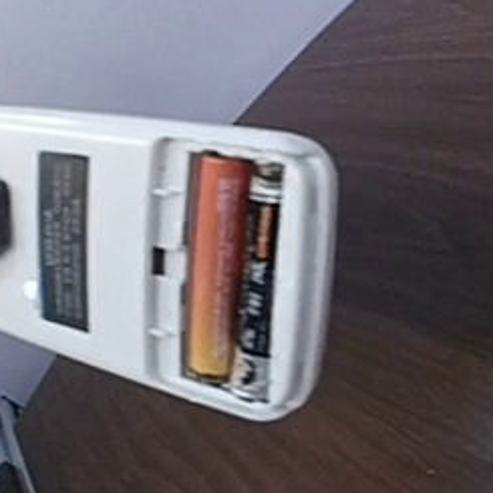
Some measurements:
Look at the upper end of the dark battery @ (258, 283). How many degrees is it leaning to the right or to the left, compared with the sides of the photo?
right by 4°

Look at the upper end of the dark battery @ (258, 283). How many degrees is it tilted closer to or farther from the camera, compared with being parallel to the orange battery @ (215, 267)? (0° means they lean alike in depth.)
farther by 1°

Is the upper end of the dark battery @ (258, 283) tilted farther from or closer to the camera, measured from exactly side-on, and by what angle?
closer by 14°

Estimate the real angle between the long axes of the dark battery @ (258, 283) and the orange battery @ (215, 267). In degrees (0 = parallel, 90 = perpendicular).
2°

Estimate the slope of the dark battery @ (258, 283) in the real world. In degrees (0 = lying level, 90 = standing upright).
38°

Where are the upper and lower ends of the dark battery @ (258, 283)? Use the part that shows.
(270, 165) and (252, 401)

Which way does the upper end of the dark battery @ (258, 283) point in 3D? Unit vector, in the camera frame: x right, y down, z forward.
(0.08, -0.98, -0.18)

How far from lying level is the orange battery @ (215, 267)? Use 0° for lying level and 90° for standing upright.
40°

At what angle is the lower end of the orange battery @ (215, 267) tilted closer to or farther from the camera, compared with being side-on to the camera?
farther by 14°

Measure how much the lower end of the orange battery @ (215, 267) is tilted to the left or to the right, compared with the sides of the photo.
left by 3°

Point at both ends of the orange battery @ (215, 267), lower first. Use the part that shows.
(212, 381) and (224, 154)

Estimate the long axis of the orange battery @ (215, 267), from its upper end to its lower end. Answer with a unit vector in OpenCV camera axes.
(-0.06, 0.98, 0.21)

